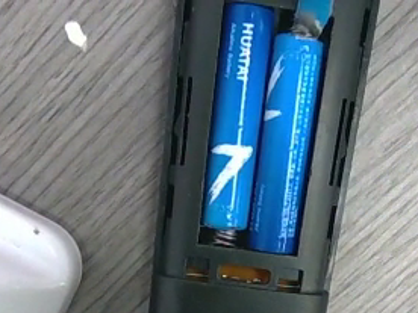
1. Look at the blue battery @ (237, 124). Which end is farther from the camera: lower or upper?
Upper
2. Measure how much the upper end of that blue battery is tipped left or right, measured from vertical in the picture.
Right by 7 degrees
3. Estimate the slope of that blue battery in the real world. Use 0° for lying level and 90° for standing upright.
4 degrees
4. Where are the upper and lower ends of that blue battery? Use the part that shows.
(252, 4) and (224, 231)
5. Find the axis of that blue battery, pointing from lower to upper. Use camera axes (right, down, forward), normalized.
(0.12, -0.99, 0.09)
